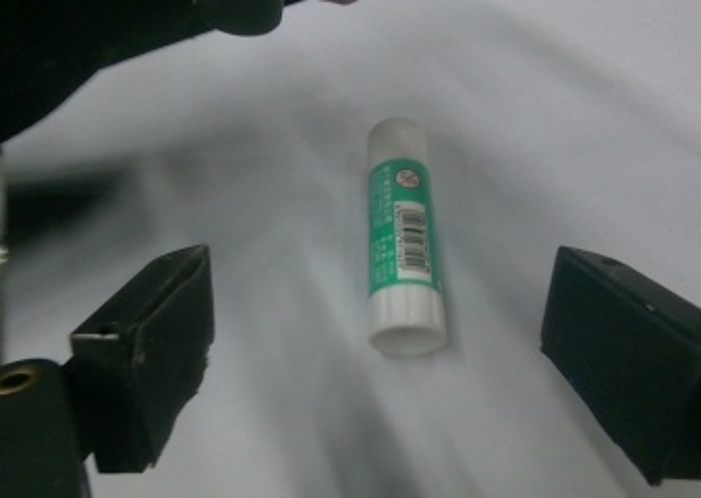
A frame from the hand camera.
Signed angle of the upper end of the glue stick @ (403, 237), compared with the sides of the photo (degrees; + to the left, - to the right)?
5
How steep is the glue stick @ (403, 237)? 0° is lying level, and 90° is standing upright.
2°
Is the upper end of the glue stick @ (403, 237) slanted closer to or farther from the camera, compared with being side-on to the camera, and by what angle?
38° farther
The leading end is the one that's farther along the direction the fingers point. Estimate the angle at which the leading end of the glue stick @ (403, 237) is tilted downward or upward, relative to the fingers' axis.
38° up
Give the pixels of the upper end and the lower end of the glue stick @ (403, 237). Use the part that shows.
(391, 119) and (414, 355)
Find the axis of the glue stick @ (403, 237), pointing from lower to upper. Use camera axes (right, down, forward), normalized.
[-0.01, -0.83, 0.56]
